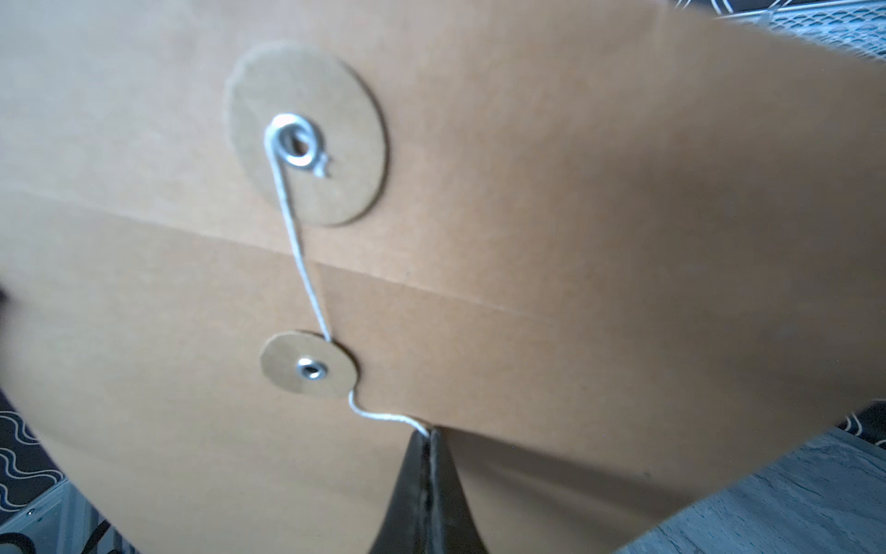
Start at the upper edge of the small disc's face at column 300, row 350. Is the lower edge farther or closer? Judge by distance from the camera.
farther
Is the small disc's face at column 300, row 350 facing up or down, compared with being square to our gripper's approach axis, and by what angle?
down by 6 degrees
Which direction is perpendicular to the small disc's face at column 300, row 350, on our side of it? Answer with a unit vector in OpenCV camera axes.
[-0.06, 0.55, -0.83]
